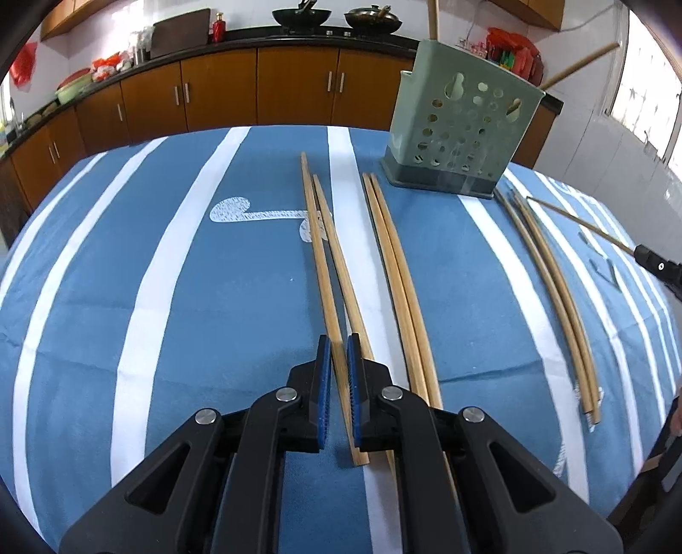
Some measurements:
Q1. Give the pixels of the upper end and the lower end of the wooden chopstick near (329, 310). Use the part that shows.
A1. (303, 152) and (359, 465)

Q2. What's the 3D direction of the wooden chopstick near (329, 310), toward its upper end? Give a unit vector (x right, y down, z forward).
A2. (-0.18, -0.79, 0.59)

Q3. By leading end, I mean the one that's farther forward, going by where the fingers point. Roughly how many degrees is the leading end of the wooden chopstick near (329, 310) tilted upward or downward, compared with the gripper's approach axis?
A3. 38° upward

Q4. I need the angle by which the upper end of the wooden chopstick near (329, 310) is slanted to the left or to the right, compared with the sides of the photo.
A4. 10° to the left

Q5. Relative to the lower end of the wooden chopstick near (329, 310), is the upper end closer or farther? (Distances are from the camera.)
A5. farther

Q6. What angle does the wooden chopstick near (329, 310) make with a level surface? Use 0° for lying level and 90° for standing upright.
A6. 0°

